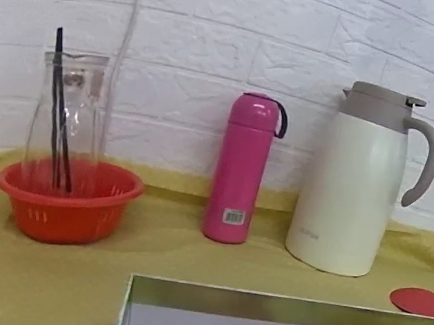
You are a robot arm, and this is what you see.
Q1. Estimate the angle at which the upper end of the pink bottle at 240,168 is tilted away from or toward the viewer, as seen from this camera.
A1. toward the viewer by 7 degrees

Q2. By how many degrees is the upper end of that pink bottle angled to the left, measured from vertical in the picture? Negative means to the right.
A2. -14

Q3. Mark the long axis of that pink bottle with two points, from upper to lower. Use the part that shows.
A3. 260,94 and 223,243

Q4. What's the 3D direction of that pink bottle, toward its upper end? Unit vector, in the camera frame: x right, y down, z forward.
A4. [0.21, -0.97, -0.12]

